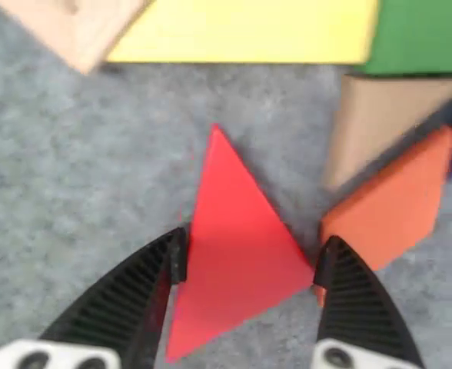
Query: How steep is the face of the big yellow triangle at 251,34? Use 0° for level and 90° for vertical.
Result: 2 deg
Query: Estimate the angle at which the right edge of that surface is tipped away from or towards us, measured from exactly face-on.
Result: Away from us by 8 deg
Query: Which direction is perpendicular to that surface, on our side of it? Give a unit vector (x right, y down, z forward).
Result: (0.07, 0.45, -0.89)
